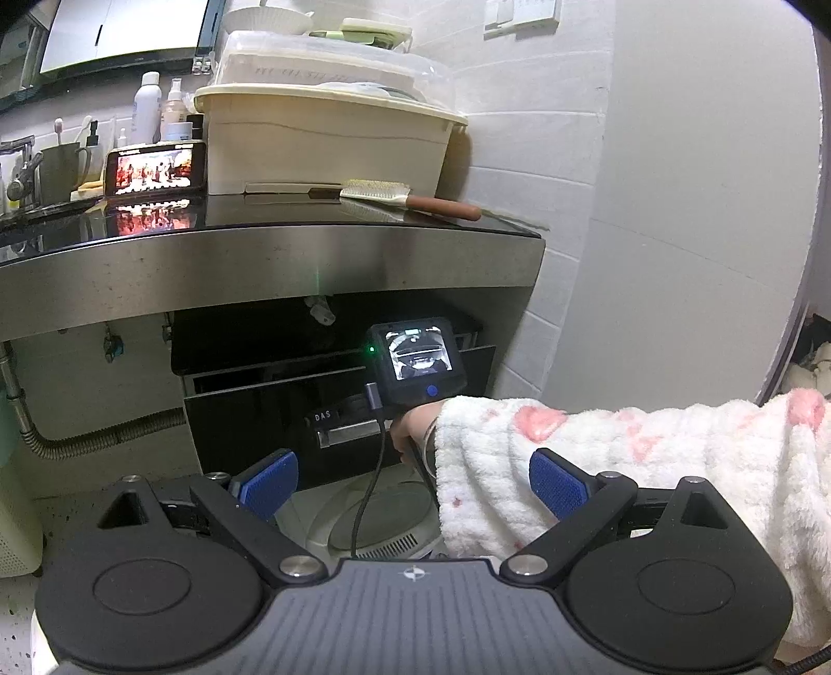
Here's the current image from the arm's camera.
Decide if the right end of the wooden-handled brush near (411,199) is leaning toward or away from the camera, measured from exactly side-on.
Toward
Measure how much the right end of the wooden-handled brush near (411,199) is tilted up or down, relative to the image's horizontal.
Down by 14°
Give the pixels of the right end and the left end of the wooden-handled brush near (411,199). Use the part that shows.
(480,218) and (342,184)
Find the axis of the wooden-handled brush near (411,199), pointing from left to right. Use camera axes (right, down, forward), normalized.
[0.86, 0.36, -0.35]
